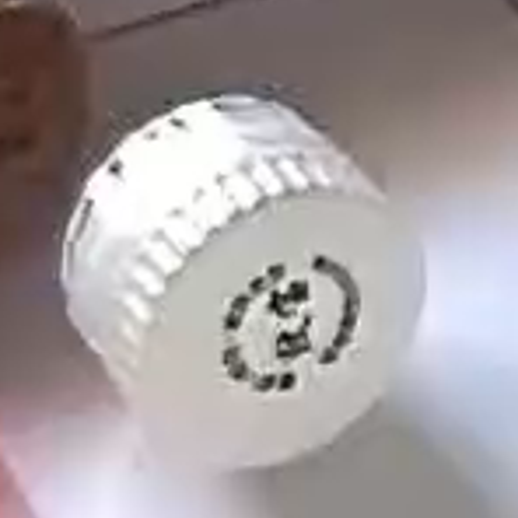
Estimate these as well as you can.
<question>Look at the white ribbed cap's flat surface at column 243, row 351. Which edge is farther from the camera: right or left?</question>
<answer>the right edge</answer>
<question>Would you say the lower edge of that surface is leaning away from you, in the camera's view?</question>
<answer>yes</answer>
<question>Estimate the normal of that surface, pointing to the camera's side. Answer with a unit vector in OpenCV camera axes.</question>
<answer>(0.39, 0.41, -0.82)</answer>
